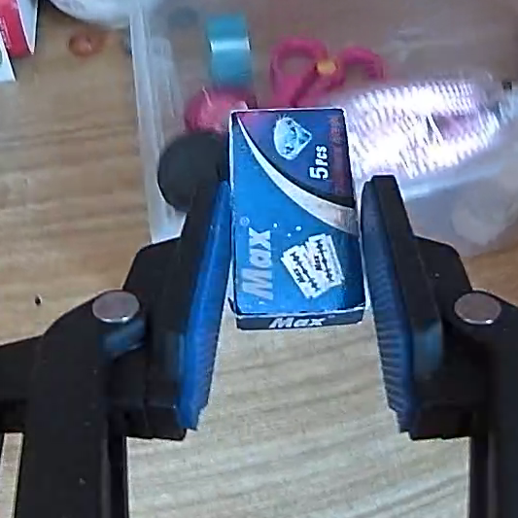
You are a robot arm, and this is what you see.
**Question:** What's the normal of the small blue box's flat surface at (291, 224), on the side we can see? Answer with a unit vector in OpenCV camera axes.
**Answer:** x=-0.02, y=-0.23, z=-0.97

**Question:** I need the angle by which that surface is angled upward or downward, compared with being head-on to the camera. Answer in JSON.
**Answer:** {"direction": "up", "degrees": 17}

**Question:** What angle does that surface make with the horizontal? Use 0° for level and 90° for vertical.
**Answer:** 16°

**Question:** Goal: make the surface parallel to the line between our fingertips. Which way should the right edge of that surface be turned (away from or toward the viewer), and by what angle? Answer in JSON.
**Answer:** {"turn": "toward", "degrees": 2}

